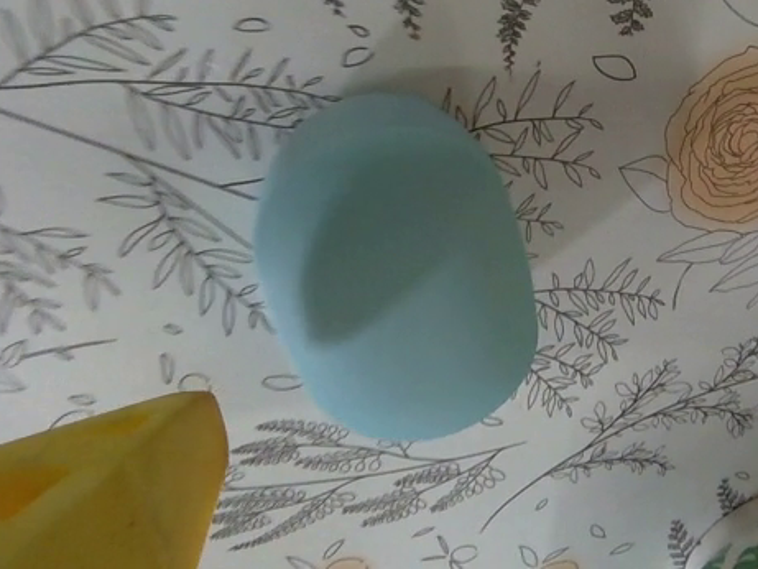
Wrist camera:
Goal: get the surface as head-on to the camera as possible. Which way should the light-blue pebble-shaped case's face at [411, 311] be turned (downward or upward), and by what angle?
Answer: Turn it up by 35 degrees
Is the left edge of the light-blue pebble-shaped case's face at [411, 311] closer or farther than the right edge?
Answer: Closer
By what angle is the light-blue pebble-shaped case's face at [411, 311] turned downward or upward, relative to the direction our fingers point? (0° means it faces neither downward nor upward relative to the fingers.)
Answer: Up by 1 degree
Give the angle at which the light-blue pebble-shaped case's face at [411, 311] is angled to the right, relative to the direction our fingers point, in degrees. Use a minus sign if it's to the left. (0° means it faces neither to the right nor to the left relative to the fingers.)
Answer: 13
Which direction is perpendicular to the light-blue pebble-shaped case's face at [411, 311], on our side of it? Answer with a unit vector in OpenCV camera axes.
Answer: x=0.07, y=0.54, z=-0.84
